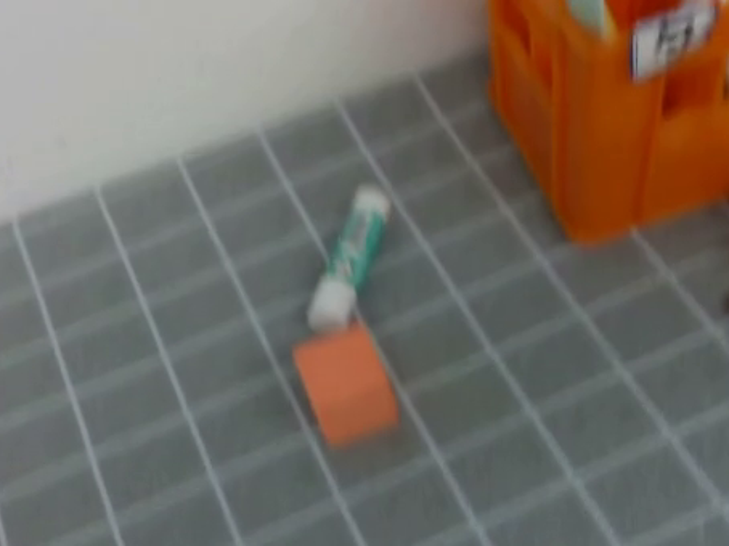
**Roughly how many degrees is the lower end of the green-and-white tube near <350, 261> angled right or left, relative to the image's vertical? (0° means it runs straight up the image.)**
23° left

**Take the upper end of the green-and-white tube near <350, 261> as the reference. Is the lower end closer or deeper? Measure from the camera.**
closer

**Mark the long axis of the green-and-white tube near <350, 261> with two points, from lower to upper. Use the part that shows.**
<319, 333> and <380, 188>

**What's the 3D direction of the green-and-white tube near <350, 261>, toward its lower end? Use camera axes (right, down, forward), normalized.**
x=-0.32, y=0.76, z=-0.57

